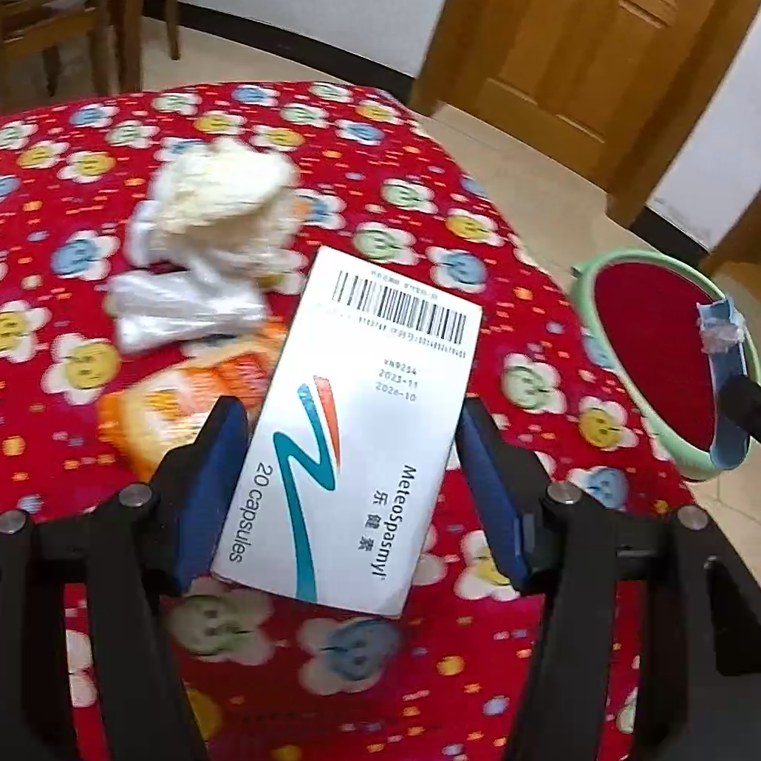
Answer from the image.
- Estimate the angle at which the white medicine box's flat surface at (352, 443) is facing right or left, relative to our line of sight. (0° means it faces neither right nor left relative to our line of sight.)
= right by 12 degrees
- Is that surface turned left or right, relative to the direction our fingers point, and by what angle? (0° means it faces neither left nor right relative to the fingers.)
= right by 14 degrees
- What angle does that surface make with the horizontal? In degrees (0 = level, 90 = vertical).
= 22 degrees
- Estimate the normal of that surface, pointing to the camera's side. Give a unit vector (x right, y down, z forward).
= x=0.27, y=-0.12, z=-0.96
